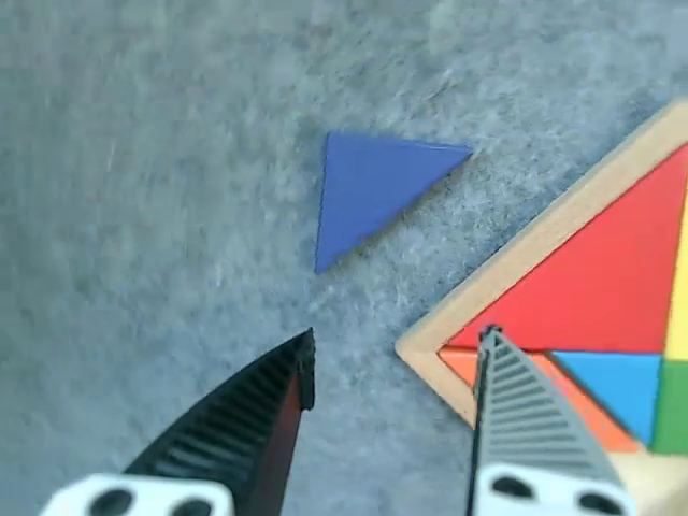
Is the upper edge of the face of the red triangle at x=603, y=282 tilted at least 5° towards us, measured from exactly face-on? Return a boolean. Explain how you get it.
Normal (right, down, forward): [-0.12, 0.26, -0.96]
Result: true
